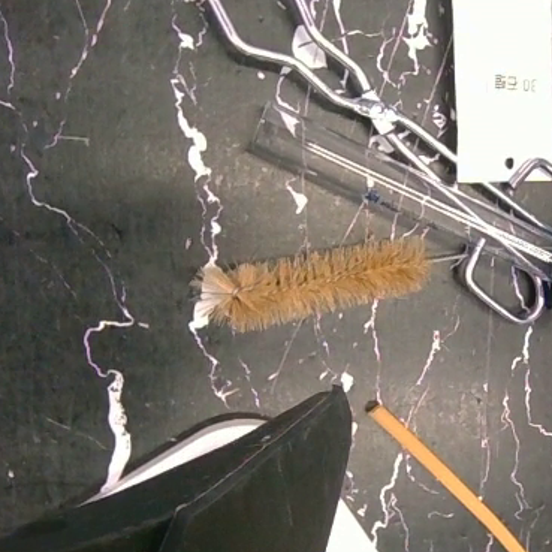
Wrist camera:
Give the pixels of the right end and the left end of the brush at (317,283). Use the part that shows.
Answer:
(428,258) and (195,311)
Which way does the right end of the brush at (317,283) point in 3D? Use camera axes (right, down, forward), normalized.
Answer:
[0.95, -0.22, 0.22]
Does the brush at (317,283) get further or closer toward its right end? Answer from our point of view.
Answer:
Further
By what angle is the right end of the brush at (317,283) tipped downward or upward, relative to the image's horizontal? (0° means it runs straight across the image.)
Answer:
13° upward
